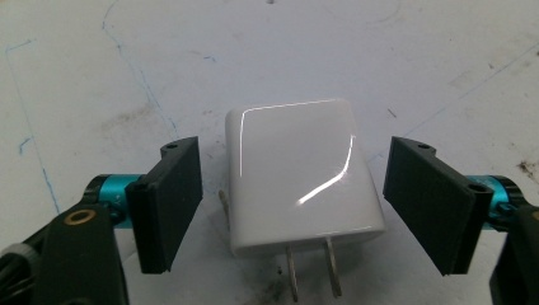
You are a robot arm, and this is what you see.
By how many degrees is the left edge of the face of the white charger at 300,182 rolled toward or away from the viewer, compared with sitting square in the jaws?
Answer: Away from the viewer by 2°.
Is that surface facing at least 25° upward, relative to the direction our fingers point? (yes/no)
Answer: Yes.
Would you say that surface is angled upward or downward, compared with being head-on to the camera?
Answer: Upward.
